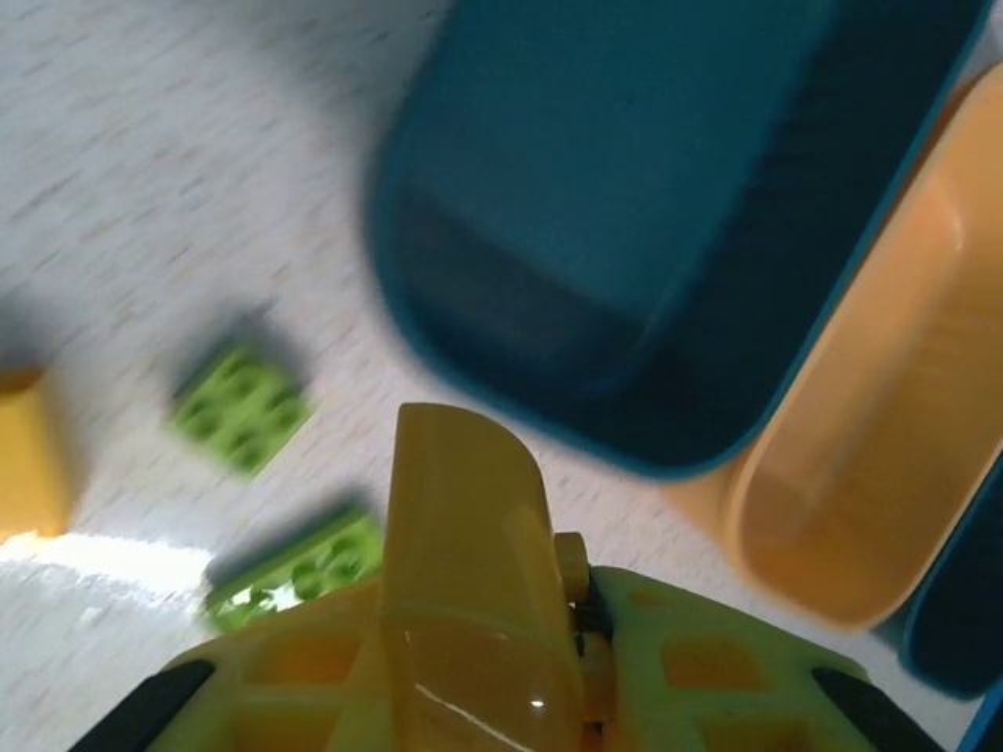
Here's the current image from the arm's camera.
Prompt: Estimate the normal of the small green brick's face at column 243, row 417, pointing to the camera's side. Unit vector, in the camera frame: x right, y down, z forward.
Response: [0.48, 0.26, -0.84]

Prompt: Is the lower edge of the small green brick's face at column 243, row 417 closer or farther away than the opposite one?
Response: Farther away

